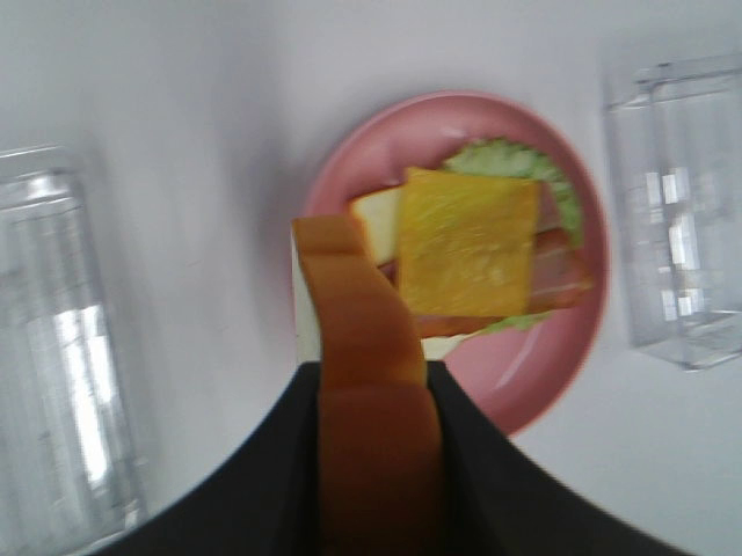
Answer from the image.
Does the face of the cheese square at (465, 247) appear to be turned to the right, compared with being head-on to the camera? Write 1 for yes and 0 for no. 1
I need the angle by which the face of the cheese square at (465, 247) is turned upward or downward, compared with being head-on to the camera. Up by 4 degrees
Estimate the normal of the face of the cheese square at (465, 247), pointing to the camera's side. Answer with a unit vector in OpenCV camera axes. (0.38, 0.00, -0.93)
